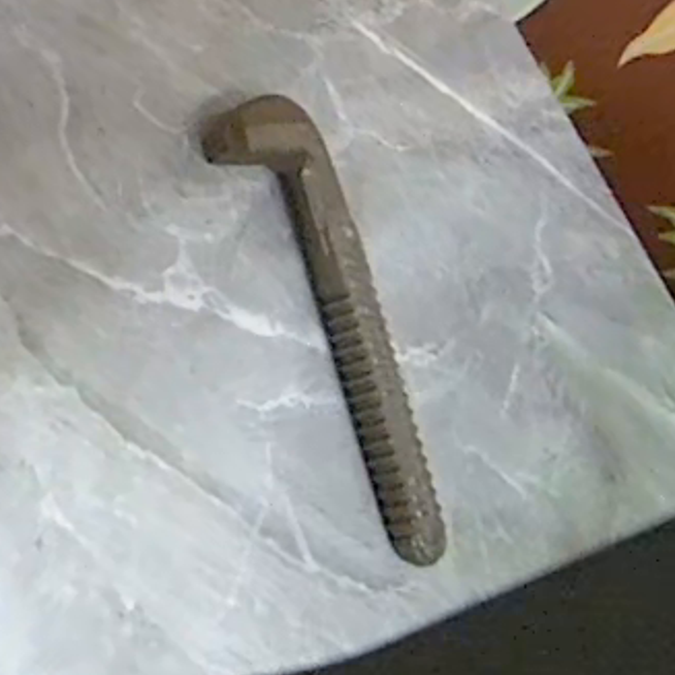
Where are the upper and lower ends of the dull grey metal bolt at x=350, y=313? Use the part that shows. x=281, y=87 and x=426, y=563
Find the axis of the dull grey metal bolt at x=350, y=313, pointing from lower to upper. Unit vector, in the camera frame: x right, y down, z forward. [-0.26, -0.97, -0.02]
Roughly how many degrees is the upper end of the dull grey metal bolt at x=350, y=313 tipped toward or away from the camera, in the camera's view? 0 degrees
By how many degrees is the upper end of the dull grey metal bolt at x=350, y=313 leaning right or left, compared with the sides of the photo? Left by 17 degrees
